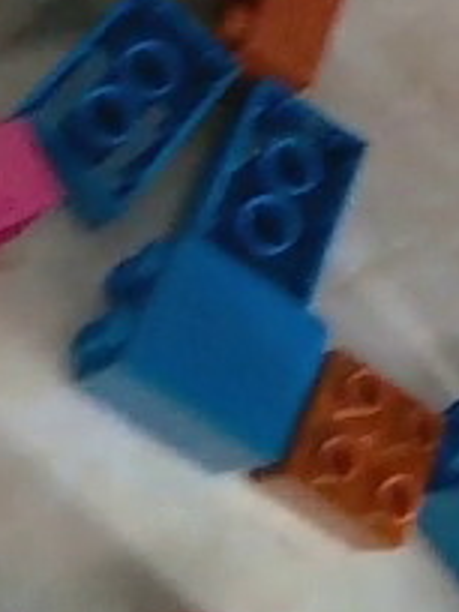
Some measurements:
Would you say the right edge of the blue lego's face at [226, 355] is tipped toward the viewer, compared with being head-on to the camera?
no
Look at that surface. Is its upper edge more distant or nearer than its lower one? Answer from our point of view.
more distant
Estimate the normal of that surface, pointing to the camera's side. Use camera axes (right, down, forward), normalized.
[0.41, -0.18, -0.90]
